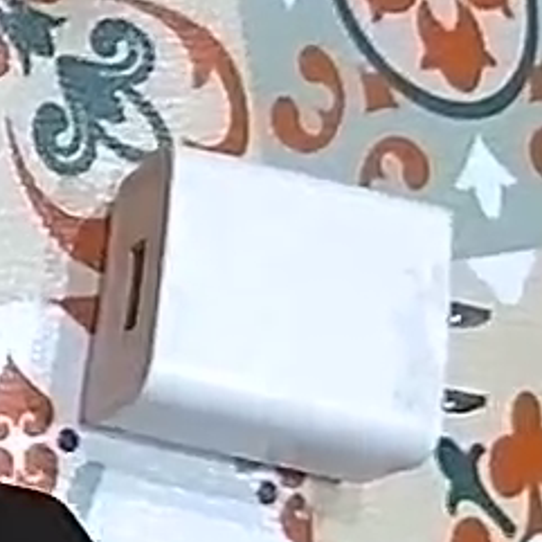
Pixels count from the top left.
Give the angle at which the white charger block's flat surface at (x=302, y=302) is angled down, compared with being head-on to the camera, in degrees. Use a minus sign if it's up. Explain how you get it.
Normal (right, down, forward): x=0.47, y=-0.25, z=-0.85
Result: -15
